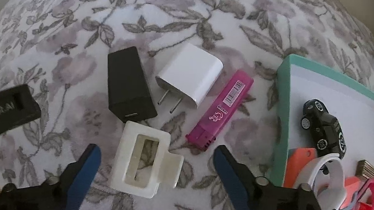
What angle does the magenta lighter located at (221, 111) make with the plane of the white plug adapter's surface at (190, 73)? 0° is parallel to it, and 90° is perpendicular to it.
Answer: 2 degrees
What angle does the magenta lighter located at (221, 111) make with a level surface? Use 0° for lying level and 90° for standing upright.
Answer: 0 degrees
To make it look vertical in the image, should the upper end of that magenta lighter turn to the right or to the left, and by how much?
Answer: turn it 36 degrees left
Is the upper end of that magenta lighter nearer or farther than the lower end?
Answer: farther
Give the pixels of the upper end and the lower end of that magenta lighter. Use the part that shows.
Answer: (246, 73) and (194, 147)
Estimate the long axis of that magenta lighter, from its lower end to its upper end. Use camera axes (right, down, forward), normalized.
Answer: (0.62, -0.74, 0.26)
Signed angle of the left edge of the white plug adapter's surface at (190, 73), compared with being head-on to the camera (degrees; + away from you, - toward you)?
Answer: -4
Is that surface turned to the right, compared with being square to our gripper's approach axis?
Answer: no
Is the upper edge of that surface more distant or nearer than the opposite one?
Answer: more distant
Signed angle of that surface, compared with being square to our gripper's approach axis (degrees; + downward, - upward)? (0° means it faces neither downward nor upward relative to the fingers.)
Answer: -32
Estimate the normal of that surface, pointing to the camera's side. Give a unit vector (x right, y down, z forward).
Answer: (0.04, -0.26, -0.96)
